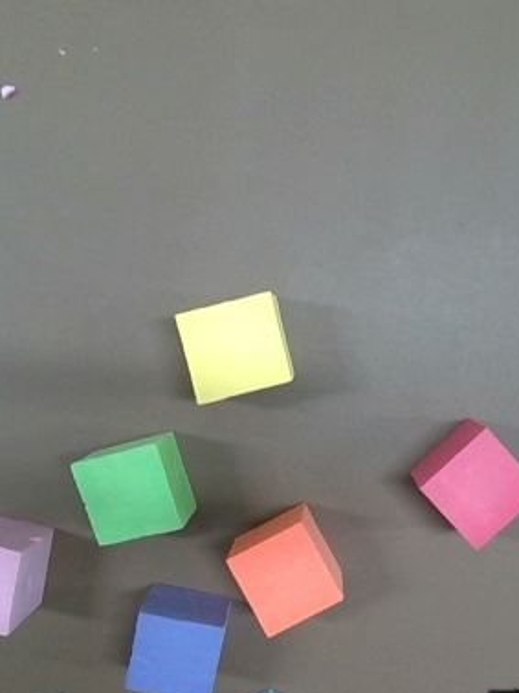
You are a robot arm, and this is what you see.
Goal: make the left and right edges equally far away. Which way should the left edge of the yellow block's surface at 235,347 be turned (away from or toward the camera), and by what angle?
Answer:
turn it 10° toward the camera
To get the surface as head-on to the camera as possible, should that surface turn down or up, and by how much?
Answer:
0°
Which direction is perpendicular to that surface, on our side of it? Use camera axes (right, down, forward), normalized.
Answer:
x=-0.14, y=0.00, z=-0.99
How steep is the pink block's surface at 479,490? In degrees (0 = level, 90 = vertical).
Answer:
1°
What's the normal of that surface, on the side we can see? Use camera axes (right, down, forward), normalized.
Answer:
x=-0.10, y=0.00, z=-1.00
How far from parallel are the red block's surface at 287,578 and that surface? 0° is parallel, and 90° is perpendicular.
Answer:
2°
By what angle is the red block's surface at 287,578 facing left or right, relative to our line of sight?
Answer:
5° left
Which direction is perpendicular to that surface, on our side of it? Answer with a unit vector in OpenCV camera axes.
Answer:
x=-0.13, y=-0.01, z=-0.99
